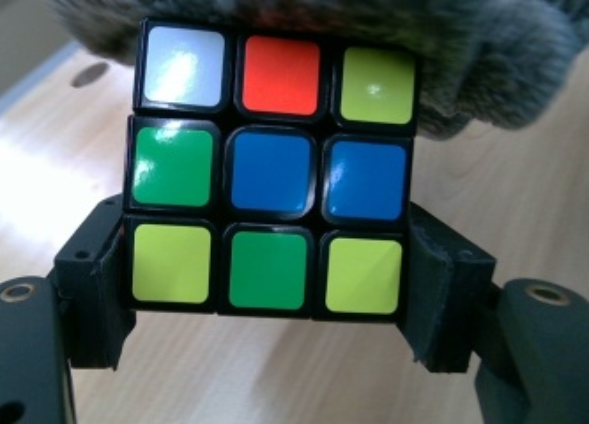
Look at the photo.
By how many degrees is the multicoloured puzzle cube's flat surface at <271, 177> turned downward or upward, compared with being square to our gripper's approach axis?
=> 13° up.
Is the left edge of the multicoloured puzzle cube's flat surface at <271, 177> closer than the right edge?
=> Yes.
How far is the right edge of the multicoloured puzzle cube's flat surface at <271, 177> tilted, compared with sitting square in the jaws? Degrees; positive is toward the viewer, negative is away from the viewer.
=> 0
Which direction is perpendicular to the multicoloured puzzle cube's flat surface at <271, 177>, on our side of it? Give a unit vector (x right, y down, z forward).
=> (0.20, 0.09, -0.98)
